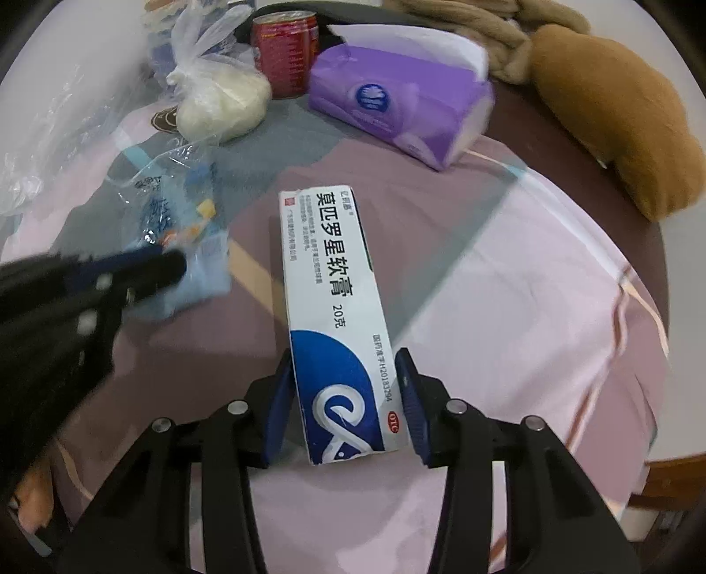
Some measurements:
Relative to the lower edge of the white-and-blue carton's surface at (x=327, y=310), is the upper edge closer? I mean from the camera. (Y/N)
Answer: N
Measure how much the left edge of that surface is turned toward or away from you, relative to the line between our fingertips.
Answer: away from me by 1°
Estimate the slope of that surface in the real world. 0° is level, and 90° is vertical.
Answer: 4°
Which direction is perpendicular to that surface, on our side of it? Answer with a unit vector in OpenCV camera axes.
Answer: (-0.01, -0.38, -0.92)
